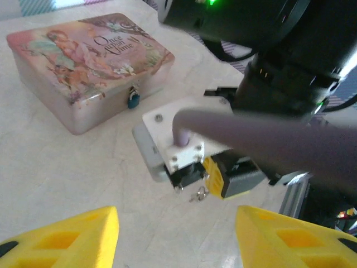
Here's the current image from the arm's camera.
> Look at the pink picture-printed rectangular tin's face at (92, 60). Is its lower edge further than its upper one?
no
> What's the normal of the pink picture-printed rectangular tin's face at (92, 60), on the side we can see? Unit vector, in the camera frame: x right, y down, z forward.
(0.33, -0.56, -0.76)
